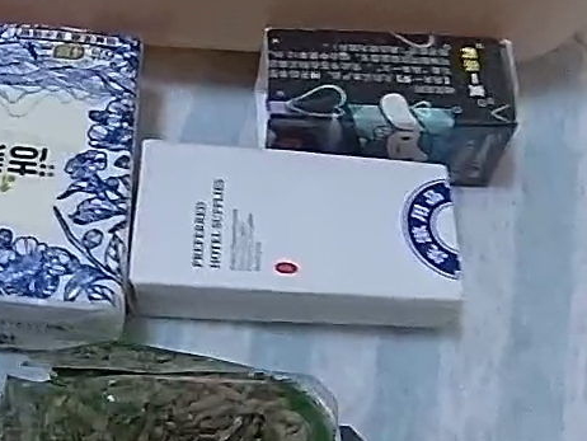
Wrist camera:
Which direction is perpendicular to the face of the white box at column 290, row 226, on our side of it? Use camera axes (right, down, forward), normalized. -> (0.14, -0.52, -0.84)
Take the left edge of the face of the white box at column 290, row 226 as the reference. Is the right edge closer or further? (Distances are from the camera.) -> Further.
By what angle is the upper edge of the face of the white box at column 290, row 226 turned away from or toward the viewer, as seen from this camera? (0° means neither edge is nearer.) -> Away from the viewer by 31°.
